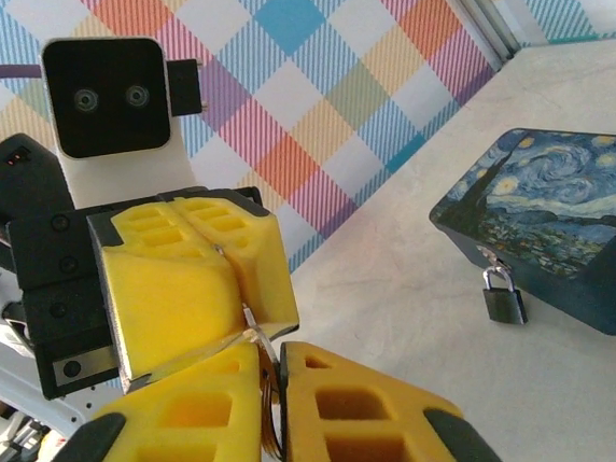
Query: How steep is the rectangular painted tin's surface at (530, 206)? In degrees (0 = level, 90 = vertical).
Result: 1°
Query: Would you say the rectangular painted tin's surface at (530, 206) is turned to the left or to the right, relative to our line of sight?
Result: left
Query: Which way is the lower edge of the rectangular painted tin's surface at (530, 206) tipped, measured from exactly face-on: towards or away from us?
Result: towards
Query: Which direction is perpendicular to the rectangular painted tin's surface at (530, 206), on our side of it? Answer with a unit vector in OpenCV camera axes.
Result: (-0.67, -0.62, -0.42)
